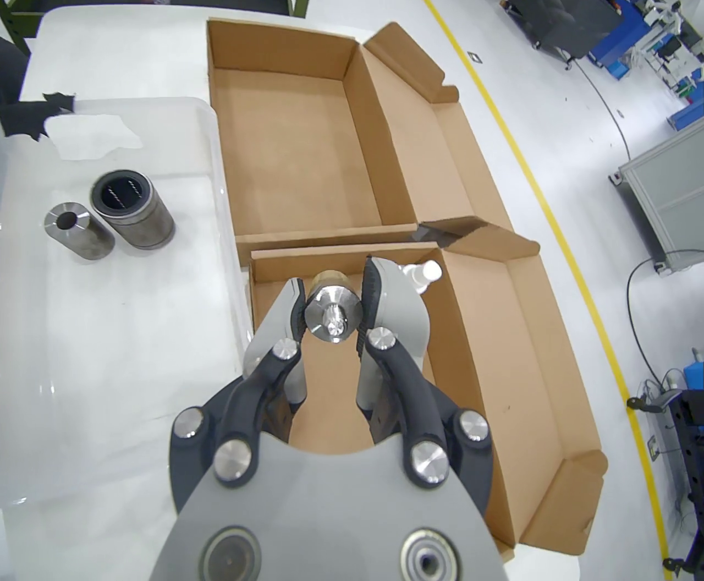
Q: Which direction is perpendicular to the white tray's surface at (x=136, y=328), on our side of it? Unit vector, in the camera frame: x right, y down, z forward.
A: (0.32, -0.24, -0.91)
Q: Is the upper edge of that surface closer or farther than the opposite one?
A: Farther.
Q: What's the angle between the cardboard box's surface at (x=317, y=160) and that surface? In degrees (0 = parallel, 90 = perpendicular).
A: 1°.
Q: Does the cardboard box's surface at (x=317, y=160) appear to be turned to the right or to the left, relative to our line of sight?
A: Right.
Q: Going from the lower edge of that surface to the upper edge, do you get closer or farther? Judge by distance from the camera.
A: Farther.
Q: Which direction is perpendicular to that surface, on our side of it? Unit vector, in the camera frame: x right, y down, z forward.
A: (0.34, -0.24, -0.91)
